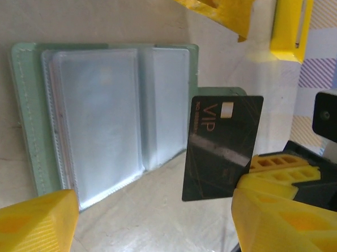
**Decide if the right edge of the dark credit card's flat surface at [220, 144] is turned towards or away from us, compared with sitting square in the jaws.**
away

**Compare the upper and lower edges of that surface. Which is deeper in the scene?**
lower

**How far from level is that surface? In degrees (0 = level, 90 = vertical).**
39°

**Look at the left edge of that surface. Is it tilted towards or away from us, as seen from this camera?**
towards

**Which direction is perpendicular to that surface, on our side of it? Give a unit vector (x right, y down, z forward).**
(0.23, 0.37, -0.90)

